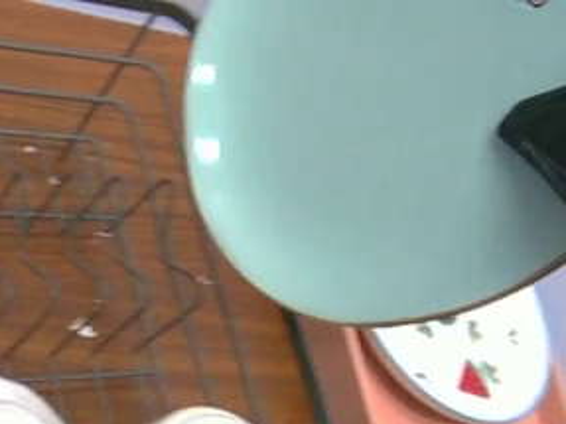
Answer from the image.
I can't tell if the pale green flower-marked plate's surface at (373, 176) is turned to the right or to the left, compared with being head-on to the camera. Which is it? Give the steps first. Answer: Normal (right, down, forward): x=-0.51, y=-0.18, z=-0.84
Result: left
